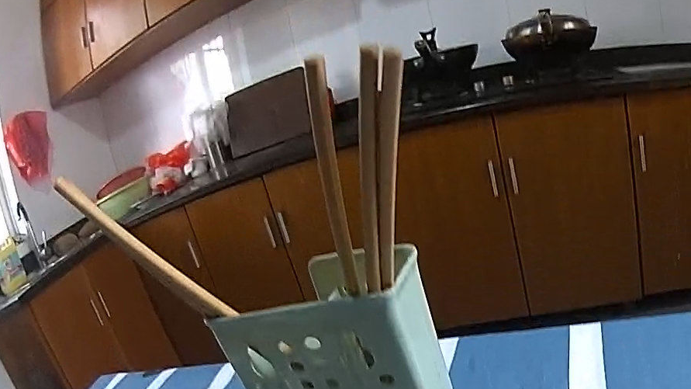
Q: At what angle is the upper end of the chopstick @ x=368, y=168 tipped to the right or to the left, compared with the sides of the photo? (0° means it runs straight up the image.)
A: 1 deg left.
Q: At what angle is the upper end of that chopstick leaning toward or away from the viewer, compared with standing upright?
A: 26 deg toward.
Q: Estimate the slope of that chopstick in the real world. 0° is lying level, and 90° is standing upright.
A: 62 deg.
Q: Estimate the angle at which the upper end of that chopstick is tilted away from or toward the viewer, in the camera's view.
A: 36 deg toward.
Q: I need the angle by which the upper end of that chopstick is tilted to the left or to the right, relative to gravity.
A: 12 deg right.
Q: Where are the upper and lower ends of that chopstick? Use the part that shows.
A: x=370, y=45 and x=374, y=293
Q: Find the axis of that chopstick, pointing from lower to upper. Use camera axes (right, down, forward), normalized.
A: (-0.08, -0.80, -0.59)
